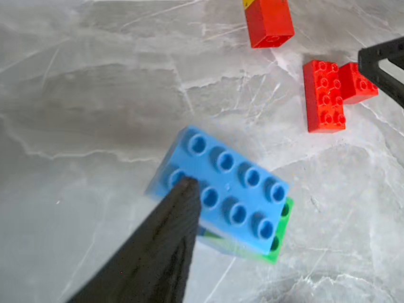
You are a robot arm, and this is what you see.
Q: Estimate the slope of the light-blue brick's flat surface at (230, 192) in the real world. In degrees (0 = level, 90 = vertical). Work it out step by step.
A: Normal (right, down, forward): x=0.31, y=-0.14, z=-0.94
Up: x=0.30, y=-0.12, z=-0.95
Result: 2 degrees
